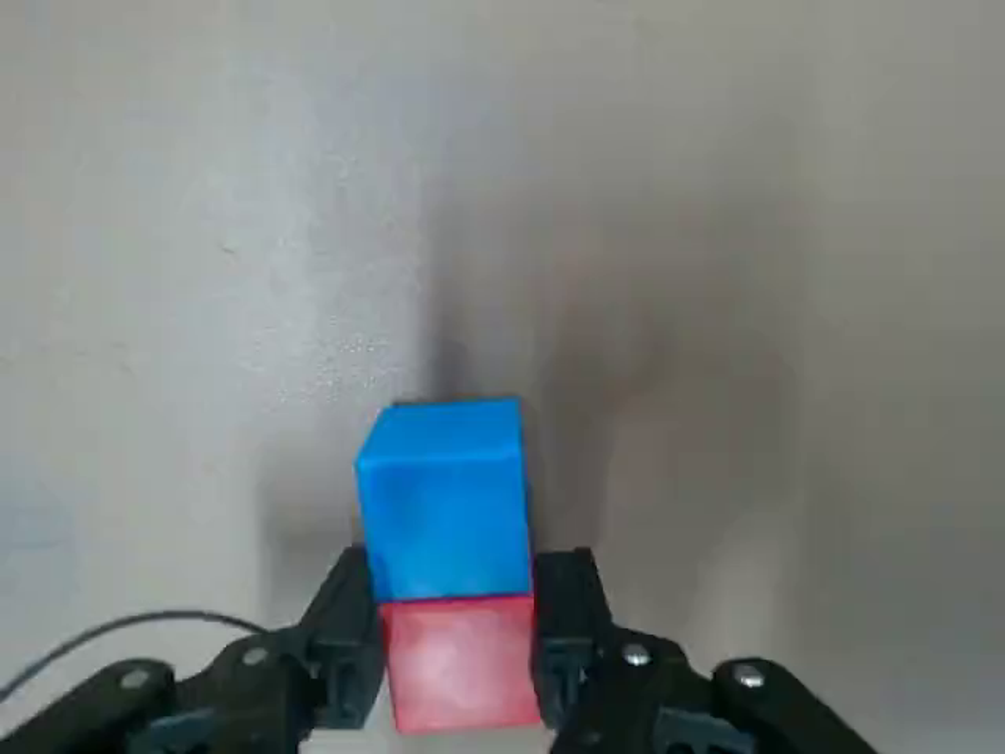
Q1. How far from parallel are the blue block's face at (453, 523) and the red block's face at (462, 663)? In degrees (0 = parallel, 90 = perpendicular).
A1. 1 deg

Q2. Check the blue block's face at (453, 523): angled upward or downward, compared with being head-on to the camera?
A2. down

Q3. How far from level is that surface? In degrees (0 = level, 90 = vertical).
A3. 2 deg

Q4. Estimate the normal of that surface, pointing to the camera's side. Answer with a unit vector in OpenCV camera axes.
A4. x=0.01, y=0.11, z=-0.99

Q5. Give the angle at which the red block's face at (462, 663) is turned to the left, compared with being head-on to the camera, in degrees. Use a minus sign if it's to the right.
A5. 4

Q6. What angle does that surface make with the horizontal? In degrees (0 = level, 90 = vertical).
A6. 3 deg

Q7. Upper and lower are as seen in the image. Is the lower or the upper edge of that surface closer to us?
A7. the upper edge

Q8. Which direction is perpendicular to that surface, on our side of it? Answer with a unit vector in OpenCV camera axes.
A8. x=0.00, y=0.12, z=-0.99

